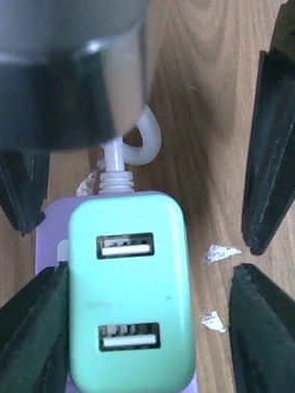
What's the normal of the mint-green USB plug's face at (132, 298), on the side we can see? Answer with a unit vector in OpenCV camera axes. x=-0.04, y=-0.17, z=-0.98
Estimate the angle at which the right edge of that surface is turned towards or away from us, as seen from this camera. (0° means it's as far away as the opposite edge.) 4° towards
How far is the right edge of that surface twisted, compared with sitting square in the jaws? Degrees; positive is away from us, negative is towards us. -2
